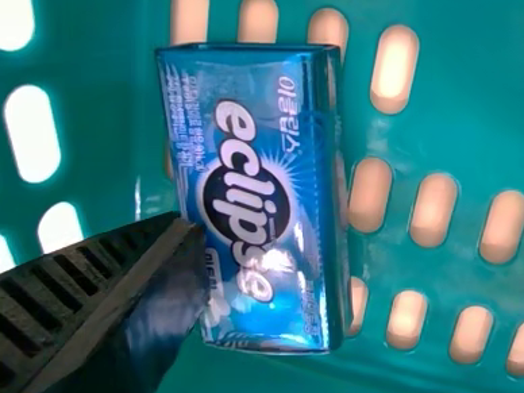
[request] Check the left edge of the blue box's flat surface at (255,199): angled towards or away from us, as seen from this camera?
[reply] away
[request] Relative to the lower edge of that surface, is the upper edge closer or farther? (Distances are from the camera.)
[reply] closer
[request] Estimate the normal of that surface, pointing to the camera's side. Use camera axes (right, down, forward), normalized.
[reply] x=-0.35, y=0.35, z=-0.87
